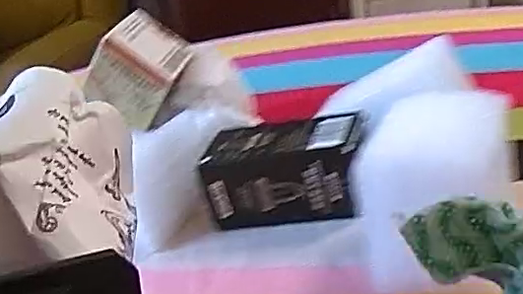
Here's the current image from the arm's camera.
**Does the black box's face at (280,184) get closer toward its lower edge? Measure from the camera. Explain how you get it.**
Normal (right, down, forward): (-0.31, 0.44, -0.84)
Result: no

